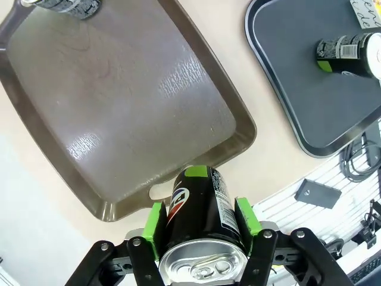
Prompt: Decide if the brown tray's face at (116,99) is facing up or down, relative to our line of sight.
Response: Down

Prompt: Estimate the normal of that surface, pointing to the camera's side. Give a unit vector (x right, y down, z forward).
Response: [0.00, 0.34, -0.94]

